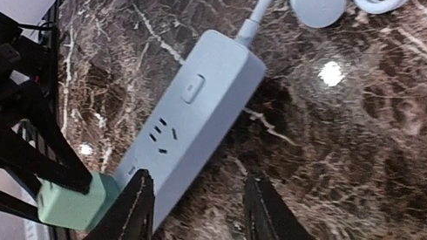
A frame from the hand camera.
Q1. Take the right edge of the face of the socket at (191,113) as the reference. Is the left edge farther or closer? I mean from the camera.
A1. farther

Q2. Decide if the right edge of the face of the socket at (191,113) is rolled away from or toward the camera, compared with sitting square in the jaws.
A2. toward

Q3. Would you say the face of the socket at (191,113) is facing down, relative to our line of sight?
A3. no

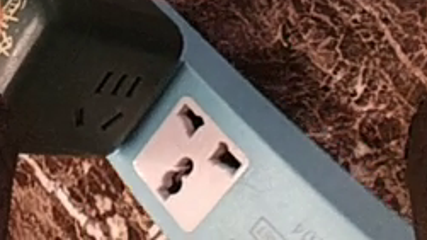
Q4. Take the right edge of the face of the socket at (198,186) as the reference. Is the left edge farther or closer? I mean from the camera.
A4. farther

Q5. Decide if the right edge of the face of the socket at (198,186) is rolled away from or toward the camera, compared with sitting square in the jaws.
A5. toward

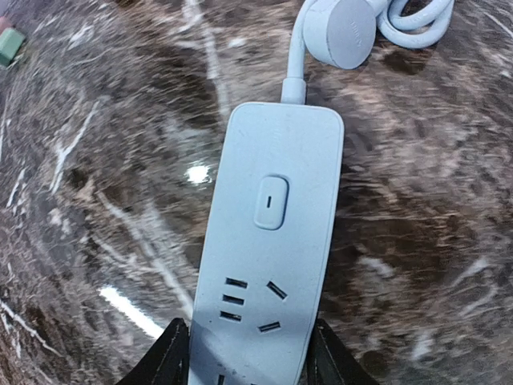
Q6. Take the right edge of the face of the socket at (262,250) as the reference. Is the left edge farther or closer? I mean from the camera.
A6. farther

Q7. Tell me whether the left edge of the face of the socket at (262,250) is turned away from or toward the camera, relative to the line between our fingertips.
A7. away

